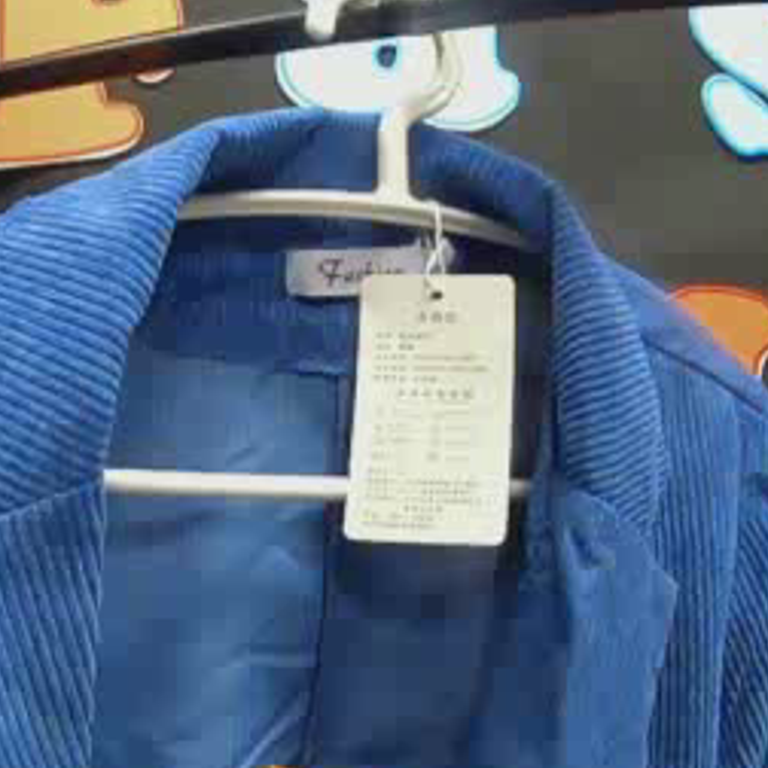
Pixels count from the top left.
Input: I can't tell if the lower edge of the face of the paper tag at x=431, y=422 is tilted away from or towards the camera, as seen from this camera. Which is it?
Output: towards
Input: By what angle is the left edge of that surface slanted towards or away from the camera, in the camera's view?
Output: 5 degrees away
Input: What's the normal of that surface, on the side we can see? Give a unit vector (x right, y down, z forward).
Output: x=-0.13, y=-0.25, z=-0.96
